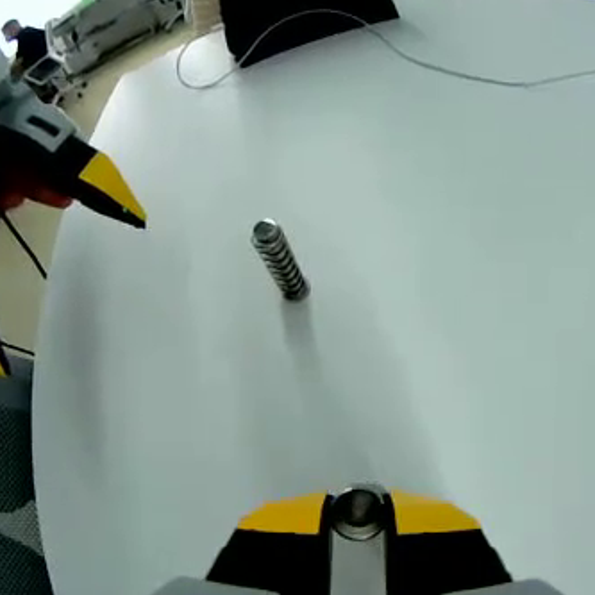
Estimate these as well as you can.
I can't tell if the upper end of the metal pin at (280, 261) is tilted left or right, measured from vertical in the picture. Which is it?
Left.

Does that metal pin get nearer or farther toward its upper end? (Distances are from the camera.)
Nearer.

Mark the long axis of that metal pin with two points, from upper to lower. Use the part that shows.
(259, 221) and (300, 300)

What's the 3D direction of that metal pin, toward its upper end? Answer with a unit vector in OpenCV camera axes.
[-0.27, -0.49, -0.83]

